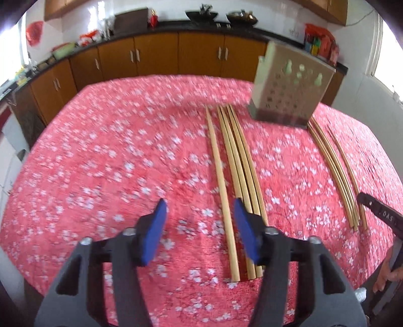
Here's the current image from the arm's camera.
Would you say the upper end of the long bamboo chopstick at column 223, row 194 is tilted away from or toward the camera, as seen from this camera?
Away
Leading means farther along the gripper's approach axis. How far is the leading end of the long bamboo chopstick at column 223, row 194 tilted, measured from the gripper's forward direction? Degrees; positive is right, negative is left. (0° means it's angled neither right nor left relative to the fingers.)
-5
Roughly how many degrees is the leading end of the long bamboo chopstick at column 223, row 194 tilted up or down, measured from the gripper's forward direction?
Up by 36°
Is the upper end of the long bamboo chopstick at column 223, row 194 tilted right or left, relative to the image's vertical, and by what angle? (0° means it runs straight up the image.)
Left by 9°
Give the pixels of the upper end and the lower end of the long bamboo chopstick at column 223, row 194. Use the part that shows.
column 207, row 107 and column 235, row 281
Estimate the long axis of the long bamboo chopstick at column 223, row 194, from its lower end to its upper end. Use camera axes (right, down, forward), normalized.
x=-0.08, y=-0.78, z=0.62
